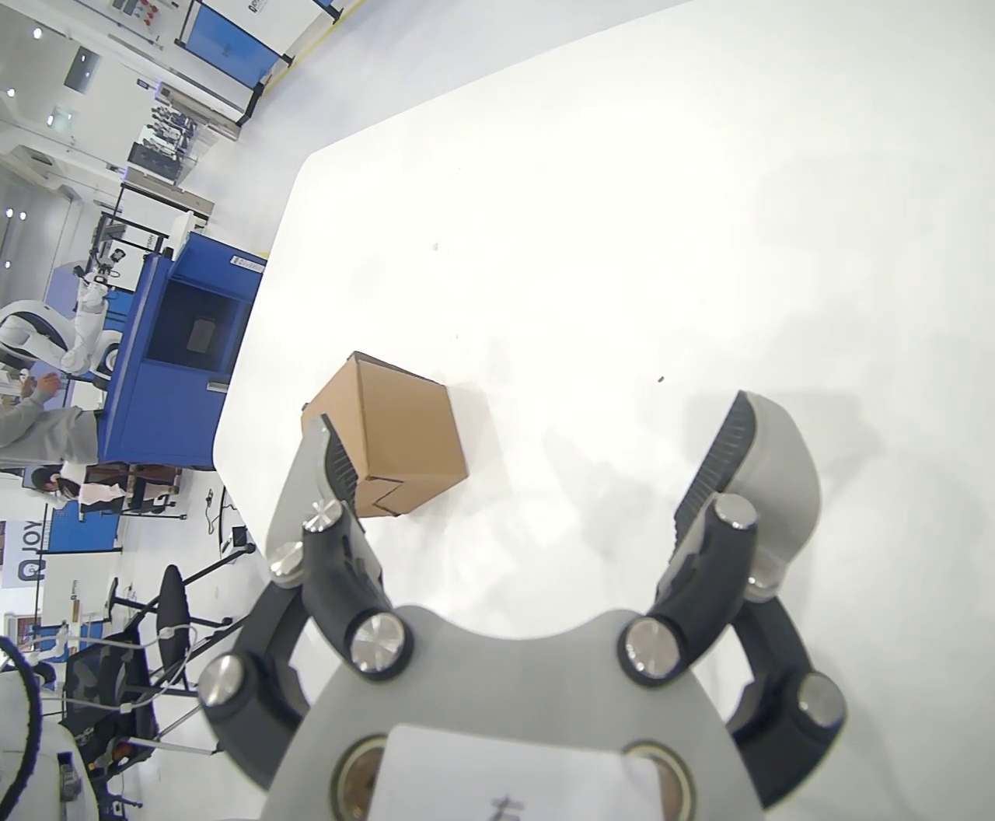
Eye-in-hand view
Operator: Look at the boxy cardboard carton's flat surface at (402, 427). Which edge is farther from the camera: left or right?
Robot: The right edge.
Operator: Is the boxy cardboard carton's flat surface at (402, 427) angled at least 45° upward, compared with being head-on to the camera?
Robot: No.
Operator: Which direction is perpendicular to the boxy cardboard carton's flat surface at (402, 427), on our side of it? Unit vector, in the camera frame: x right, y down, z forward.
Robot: [0.67, -0.44, -0.60]
